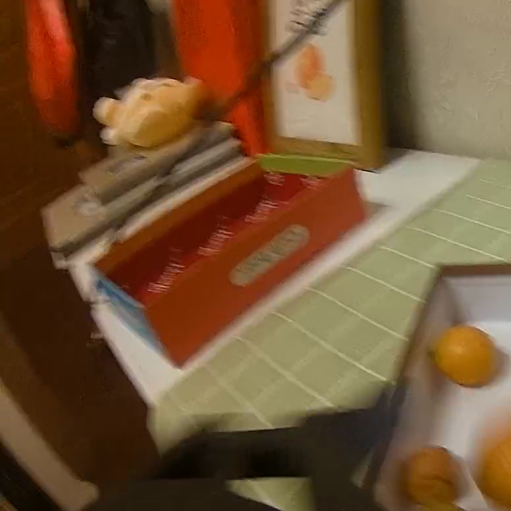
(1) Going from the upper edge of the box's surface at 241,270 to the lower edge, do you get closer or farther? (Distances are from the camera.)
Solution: farther
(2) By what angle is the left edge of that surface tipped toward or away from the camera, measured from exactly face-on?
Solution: toward by 33 degrees
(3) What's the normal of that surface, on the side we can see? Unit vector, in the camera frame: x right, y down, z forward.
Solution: (0.55, 0.16, -0.82)
